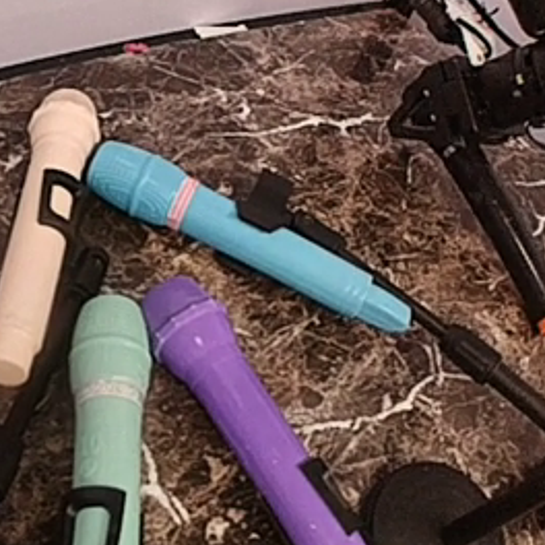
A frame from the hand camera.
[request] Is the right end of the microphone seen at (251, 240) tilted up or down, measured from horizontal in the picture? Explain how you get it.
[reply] Ends: right (409, 325); left (90, 162)
Result: down
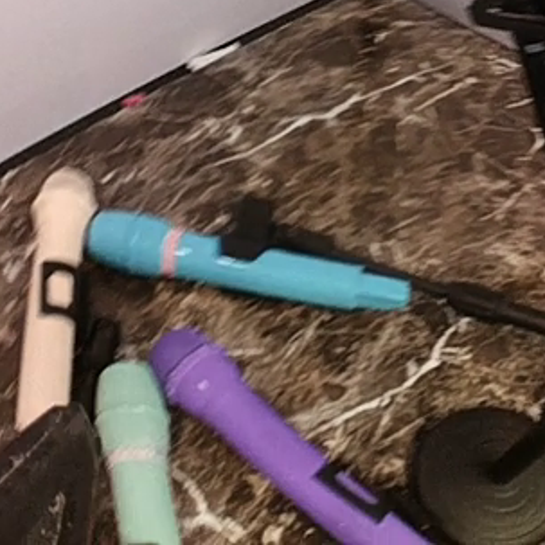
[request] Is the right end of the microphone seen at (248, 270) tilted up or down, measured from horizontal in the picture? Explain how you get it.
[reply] Ends: right (409, 298); left (87, 233)
Result: down
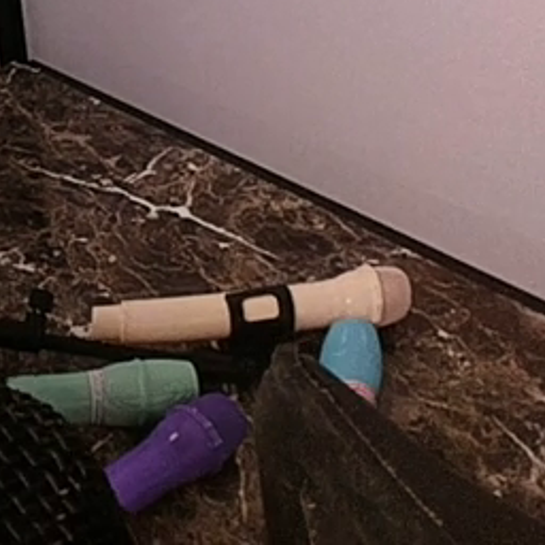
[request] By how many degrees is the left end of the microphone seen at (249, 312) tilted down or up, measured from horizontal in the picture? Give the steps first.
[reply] Ends: left (88, 328); right (410, 285)
Result: 8 degrees down
